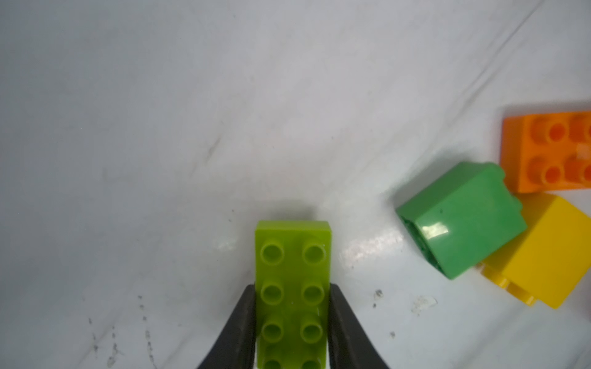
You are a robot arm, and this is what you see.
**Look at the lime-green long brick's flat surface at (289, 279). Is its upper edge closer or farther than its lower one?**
Closer.

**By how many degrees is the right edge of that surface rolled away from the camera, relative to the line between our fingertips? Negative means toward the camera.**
-1

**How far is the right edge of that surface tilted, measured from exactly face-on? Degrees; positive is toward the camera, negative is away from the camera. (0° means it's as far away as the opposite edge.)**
2

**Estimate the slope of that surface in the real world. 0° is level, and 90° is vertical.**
4 deg.

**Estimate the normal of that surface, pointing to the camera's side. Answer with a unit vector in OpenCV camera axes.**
[0.00, 0.10, -1.00]

